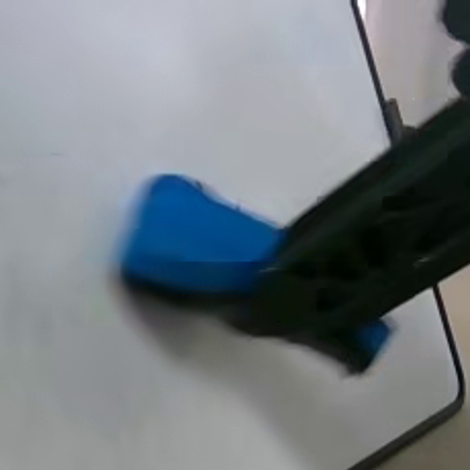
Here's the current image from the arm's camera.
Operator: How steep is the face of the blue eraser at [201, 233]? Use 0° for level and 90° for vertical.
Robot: 38°
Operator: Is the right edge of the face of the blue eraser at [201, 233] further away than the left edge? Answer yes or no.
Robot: yes
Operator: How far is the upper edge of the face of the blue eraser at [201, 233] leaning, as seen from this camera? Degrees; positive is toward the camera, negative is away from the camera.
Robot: -45
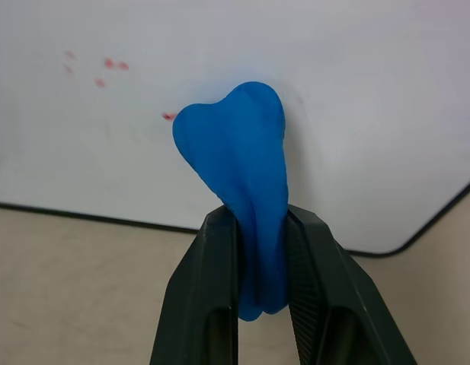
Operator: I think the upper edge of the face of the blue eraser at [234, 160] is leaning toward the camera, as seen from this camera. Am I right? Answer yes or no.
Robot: no
